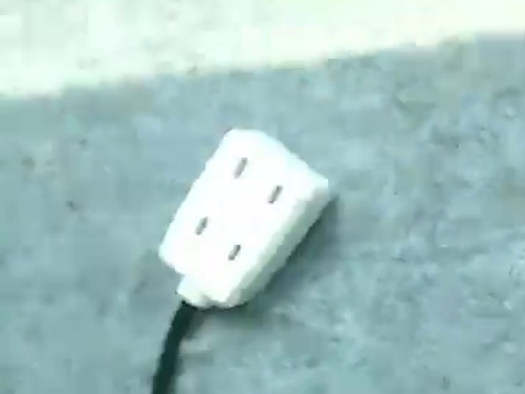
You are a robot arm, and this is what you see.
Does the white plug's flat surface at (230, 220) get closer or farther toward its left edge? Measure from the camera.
Farther.
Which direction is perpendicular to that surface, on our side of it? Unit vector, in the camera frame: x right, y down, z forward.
[-0.49, 0.00, -0.87]
